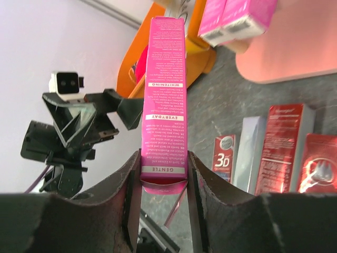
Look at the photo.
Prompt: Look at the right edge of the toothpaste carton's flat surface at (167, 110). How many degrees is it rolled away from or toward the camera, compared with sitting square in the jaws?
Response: 7° away

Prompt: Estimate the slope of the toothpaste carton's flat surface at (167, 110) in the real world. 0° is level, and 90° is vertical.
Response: 64°

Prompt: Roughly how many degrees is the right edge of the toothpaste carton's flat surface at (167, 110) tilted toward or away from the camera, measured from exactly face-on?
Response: 7° away

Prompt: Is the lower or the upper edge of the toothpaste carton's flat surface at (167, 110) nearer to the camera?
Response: Lower

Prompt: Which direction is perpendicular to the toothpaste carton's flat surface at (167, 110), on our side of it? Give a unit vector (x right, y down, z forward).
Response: (0.12, -0.41, -0.90)

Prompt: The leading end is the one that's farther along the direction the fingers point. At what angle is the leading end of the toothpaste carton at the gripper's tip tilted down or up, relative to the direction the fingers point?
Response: 16° up

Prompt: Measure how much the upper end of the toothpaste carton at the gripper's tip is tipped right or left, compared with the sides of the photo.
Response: 1° right

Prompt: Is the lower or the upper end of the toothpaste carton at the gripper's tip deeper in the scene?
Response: Upper

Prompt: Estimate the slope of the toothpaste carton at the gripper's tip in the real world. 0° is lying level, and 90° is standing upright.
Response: 4°

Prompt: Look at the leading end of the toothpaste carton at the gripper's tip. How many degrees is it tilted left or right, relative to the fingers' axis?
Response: 1° right

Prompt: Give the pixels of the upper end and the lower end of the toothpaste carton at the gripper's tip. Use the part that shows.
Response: (166, 17) and (163, 194)

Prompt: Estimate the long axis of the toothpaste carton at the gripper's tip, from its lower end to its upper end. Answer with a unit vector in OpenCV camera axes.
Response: (0.01, -0.91, 0.42)

